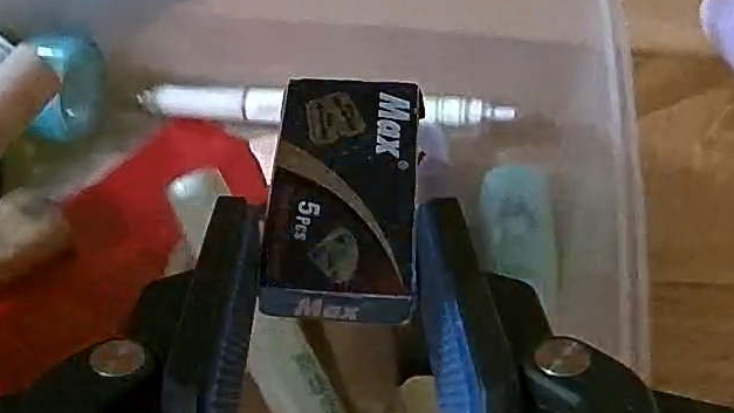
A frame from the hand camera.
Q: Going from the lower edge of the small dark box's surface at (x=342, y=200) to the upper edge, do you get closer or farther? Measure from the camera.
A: farther
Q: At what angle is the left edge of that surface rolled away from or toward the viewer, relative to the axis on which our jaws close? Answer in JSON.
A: {"direction": "away", "degrees": 1}
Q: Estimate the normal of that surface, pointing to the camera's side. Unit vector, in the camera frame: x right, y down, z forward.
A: (0.03, -0.47, -0.88)
